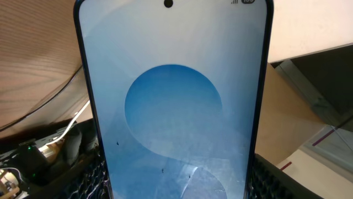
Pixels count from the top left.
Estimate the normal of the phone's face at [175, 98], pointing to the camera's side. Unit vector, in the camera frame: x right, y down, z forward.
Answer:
[-0.07, 0.32, -0.95]
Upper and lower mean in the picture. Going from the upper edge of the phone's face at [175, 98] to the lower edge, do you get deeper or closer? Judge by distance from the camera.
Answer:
Deeper.
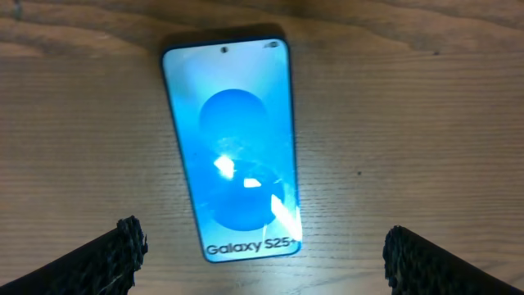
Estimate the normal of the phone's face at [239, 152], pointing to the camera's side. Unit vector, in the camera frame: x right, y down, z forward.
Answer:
[0.06, 0.35, -0.94]
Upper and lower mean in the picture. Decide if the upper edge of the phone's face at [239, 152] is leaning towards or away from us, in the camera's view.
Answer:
Towards.
